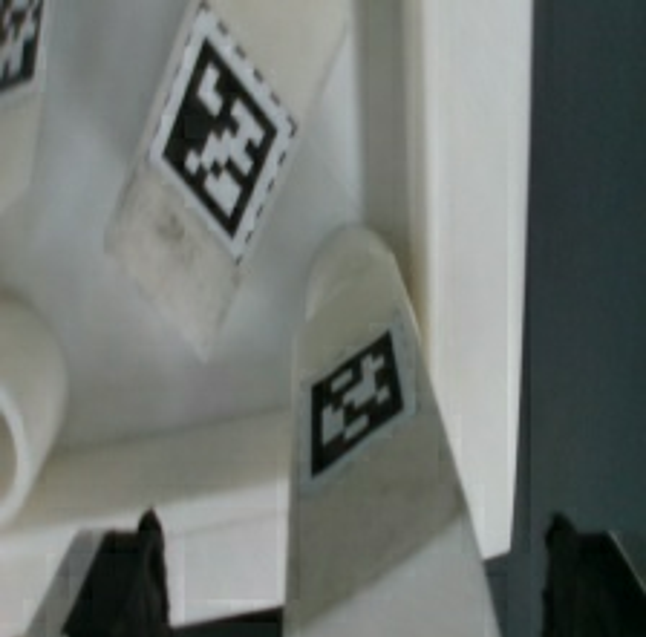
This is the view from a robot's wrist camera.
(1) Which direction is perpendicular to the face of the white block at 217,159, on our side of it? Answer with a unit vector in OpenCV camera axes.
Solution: x=0.06, y=0.38, z=-0.92
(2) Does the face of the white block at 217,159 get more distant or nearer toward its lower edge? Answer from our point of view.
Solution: more distant
